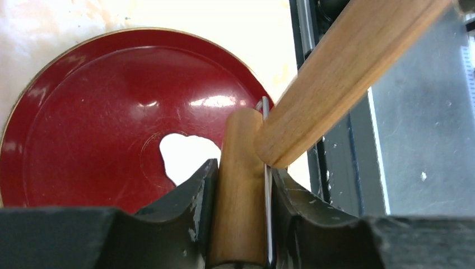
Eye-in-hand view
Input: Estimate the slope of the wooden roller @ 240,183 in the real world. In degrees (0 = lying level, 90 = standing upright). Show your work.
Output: Ends: upper 240,108; lower 240,268
Axis, lower to upper (right, down, forward): x=0.01, y=-0.65, z=0.76
Up: x=0.38, y=-0.14, z=-0.91
Result: 36 deg
